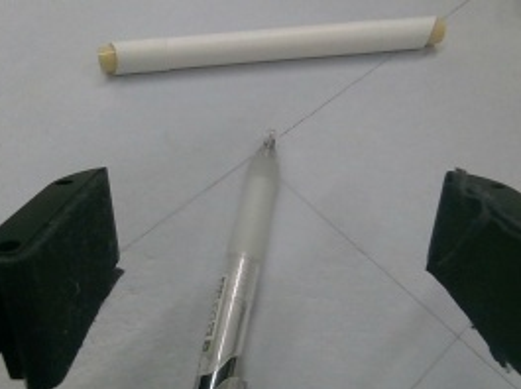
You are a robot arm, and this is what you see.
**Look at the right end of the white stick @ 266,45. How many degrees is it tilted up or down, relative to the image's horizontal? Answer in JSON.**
{"direction": "up", "degrees": 4}

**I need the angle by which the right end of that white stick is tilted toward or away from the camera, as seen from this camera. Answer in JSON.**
{"direction": "away", "degrees": 8}

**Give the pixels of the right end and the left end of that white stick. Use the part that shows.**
444,32 and 98,59

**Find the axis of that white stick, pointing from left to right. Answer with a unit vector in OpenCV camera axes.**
[0.99, -0.09, 0.09]

